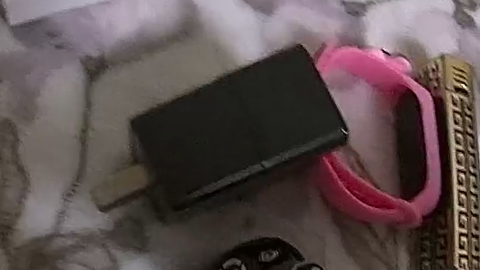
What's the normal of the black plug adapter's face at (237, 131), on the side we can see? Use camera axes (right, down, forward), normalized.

(0.18, -0.20, -0.96)

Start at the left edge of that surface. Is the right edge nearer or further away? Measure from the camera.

Further away

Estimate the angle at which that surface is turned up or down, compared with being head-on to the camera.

12 degrees up

